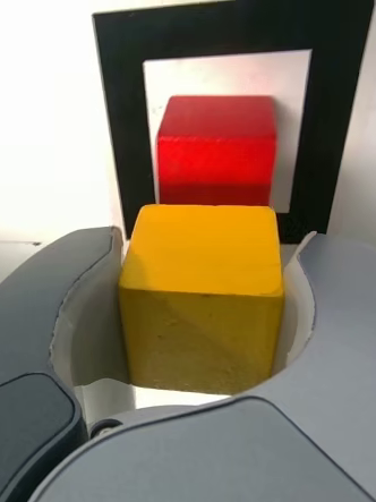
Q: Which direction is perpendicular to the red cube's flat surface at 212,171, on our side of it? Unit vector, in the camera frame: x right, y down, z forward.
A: x=-0.11, y=0.57, z=-0.81
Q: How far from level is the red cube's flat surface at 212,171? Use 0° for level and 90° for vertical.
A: 3 degrees
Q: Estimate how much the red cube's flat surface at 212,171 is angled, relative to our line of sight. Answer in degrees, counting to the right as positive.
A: -4
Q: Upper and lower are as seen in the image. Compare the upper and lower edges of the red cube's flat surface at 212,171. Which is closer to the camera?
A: The upper edge
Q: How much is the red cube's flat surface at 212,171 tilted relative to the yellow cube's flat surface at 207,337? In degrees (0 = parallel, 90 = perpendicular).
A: 3 degrees
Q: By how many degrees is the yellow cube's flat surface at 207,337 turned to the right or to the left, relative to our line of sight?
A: To the left by 7 degrees
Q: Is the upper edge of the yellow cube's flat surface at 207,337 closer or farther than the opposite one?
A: Closer
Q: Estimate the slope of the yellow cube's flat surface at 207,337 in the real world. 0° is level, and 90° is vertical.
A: 6 degrees
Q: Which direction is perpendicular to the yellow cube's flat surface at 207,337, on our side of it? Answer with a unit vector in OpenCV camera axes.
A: x=-0.11, y=0.53, z=-0.84
